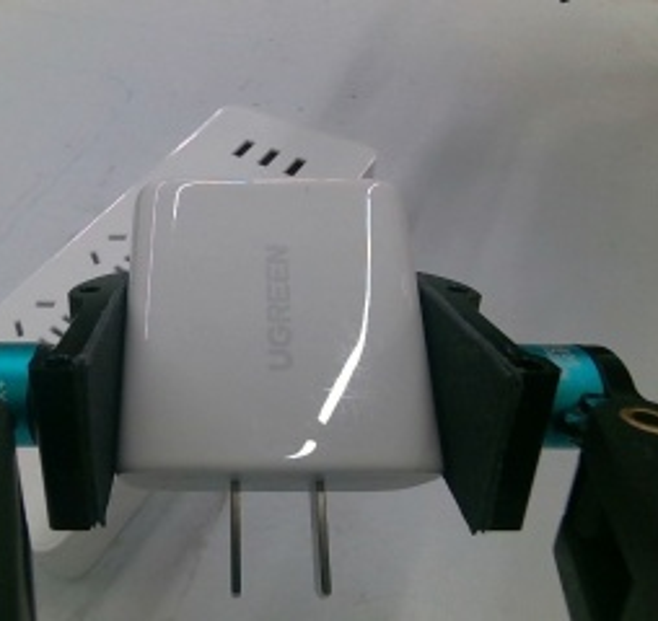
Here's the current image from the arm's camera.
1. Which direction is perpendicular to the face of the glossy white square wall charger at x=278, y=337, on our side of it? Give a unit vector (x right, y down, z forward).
[0.09, -0.36, -0.93]
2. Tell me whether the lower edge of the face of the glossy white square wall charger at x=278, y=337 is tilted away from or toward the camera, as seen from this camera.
Toward
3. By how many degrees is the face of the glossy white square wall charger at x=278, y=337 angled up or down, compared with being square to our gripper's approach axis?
Up by 39 deg
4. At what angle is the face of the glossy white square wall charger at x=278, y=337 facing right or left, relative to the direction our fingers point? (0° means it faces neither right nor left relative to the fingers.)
Left by 7 deg
